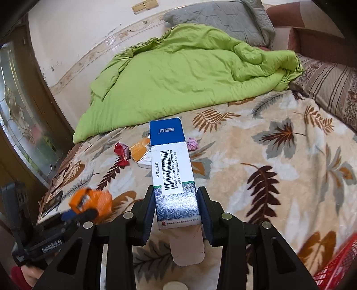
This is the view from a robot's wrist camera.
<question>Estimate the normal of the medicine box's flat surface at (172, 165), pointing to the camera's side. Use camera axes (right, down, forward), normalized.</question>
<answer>[-0.01, -0.49, -0.87]</answer>
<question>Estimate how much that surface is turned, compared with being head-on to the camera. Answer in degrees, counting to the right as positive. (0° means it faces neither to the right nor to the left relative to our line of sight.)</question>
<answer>-3</answer>
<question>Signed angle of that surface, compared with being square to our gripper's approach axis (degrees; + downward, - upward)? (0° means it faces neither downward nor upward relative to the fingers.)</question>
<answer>-41</answer>
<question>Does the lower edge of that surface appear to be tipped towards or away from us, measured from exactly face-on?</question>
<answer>Towards us.</answer>
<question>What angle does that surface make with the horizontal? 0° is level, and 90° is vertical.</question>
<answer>29 deg.</answer>
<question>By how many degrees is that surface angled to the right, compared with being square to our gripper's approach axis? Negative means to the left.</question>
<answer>-2</answer>
